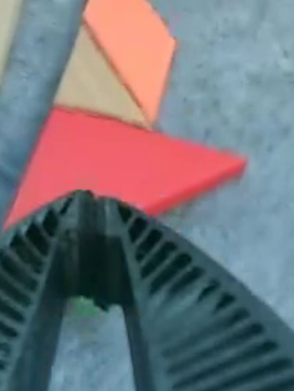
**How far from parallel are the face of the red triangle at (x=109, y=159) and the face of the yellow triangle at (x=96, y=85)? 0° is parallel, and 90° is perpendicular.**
5°.

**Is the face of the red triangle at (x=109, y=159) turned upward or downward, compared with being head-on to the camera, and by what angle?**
Up by 27°.

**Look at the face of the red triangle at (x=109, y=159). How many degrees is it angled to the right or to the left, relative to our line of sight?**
Right by 3°.

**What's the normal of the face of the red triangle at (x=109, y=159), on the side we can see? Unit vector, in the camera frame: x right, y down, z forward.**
[0.10, -0.40, -0.91]

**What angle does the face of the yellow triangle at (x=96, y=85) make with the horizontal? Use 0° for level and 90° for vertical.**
0°.

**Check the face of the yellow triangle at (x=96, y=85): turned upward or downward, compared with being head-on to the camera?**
Up.

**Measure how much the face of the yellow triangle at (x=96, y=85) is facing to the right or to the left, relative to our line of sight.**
Right by 4°.

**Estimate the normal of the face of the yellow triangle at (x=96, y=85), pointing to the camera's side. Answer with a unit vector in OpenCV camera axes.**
[0.12, -0.33, -0.94]

